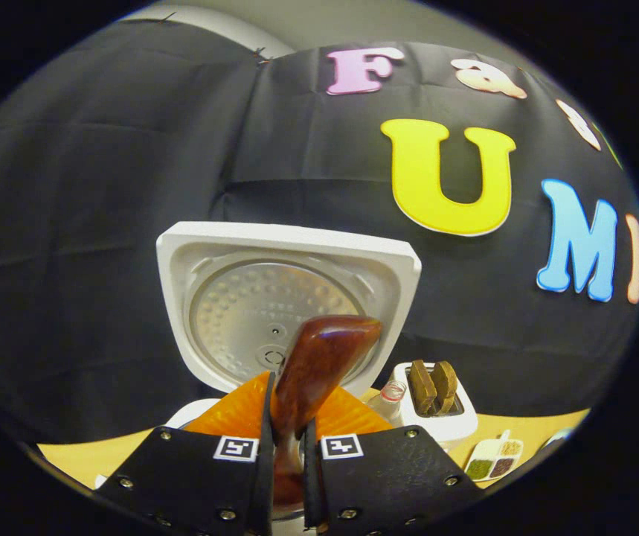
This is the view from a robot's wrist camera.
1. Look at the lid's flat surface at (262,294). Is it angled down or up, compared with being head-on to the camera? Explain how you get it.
Normal (right, down, forward): (-0.02, 0.33, -0.95)
Result: Down
